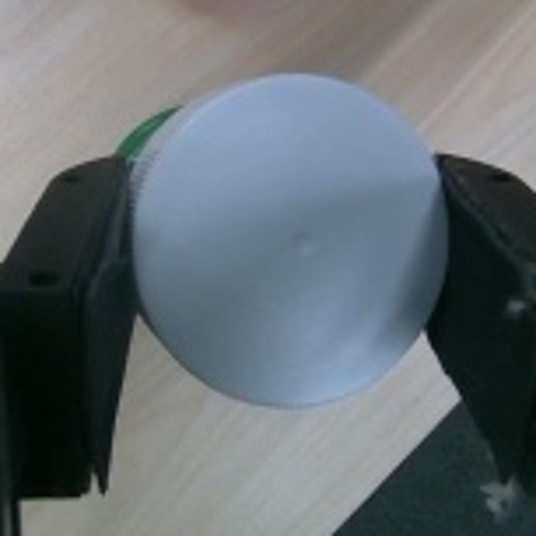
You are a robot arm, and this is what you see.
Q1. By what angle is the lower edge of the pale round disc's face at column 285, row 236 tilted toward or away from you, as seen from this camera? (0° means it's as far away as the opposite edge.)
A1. away by 5°

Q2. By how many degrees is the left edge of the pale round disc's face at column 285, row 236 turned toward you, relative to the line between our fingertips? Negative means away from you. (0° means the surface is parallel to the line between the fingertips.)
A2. 5

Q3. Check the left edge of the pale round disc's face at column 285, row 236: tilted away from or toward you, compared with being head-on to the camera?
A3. toward

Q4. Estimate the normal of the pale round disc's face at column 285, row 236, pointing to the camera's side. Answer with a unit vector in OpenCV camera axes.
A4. (0.17, 0.12, -0.98)

